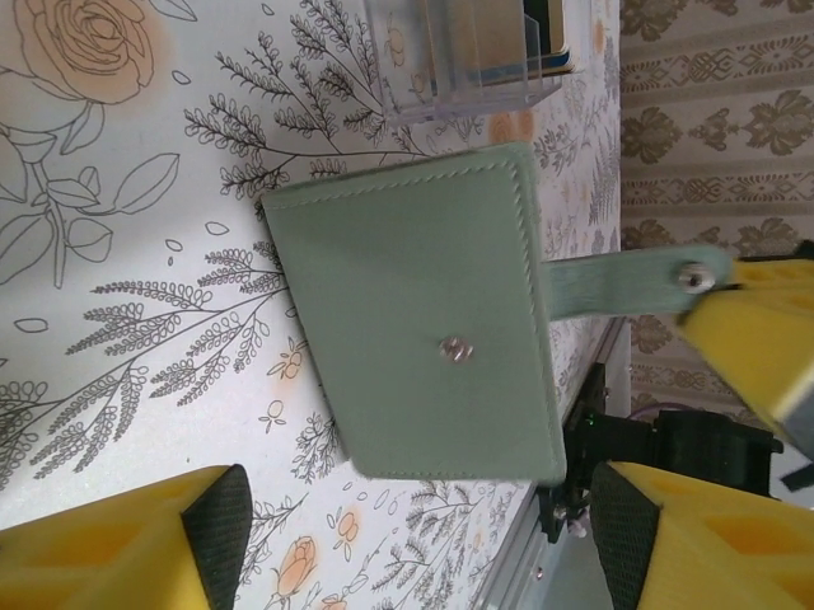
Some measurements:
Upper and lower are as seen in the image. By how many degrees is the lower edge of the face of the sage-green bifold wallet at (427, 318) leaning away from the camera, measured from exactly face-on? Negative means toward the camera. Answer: 30
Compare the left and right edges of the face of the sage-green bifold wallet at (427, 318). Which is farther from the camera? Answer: left
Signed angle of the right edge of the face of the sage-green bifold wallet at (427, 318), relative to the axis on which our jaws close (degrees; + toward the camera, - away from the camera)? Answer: 16
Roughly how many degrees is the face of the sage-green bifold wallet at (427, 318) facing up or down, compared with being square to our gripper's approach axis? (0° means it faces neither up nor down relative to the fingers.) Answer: down by 2°
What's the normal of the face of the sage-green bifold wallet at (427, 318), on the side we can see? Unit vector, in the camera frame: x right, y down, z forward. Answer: [-0.28, 0.46, -0.85]
